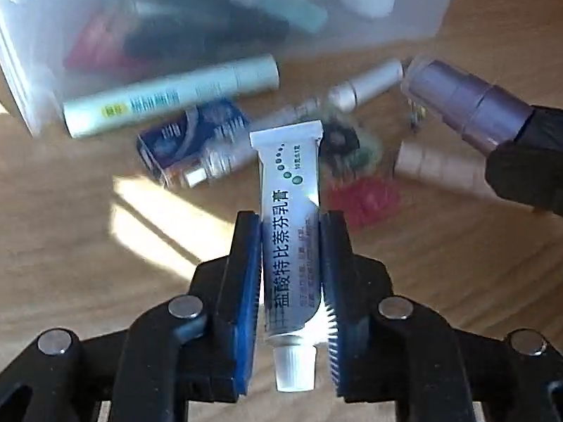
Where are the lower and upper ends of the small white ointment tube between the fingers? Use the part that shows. (293, 339) and (289, 120)
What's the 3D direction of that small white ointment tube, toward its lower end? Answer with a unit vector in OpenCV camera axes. (0.00, 0.87, -0.49)
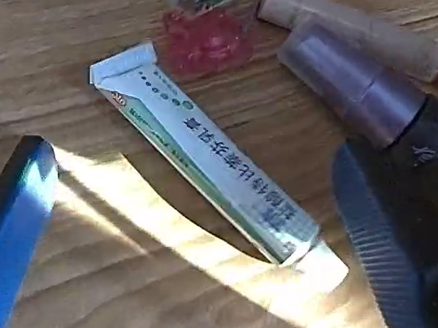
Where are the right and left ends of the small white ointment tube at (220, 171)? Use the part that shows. (339, 283) and (105, 53)
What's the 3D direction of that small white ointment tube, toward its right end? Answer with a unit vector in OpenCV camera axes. (0.70, 0.71, -0.10)
